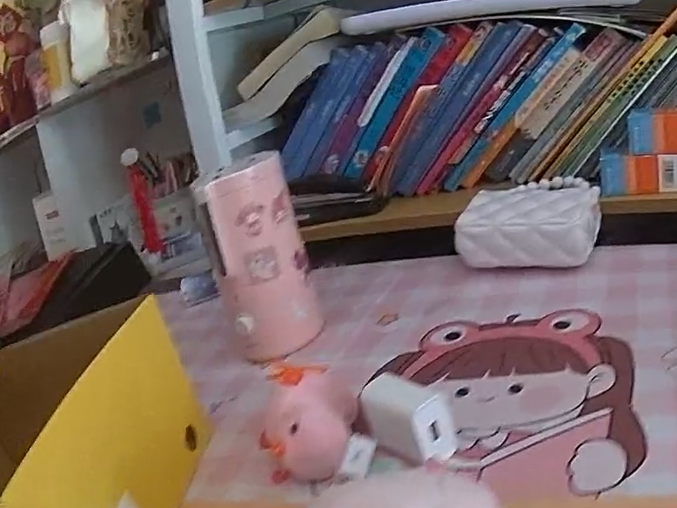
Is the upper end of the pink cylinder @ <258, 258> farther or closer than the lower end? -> Closer.
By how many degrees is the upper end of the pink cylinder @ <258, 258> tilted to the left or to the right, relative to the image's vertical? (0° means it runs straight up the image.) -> Left by 14°.
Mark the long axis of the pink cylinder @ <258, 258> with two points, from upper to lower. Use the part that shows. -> <237, 160> and <286, 355>
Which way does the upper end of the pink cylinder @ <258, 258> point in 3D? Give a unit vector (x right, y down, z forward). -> x=-0.23, y=-0.93, z=-0.28
